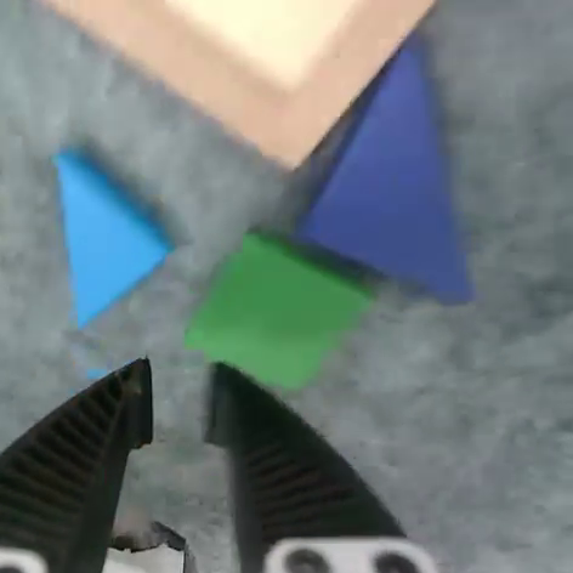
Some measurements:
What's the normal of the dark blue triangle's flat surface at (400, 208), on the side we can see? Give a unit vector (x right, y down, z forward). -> [0.17, 0.52, -0.84]
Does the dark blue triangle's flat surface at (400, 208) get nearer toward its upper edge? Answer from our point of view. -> yes
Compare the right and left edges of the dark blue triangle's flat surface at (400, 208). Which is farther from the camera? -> the right edge
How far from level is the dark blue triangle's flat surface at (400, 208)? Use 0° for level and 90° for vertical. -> 4 degrees
